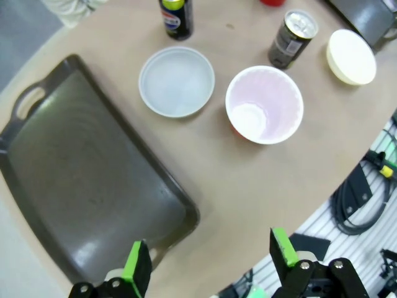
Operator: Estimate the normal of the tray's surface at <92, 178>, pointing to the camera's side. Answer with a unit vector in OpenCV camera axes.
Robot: x=0.00, y=-0.08, z=-1.00
